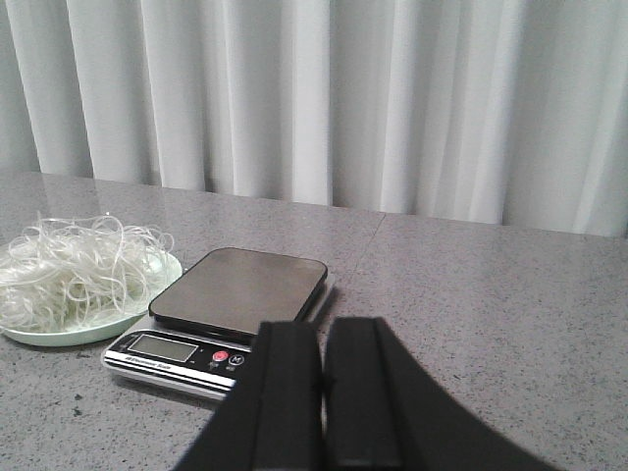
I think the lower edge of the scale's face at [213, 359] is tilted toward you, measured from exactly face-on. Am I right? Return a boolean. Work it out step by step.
Normal (right, down, forward): [-0.03, -0.87, -0.49]
Result: true

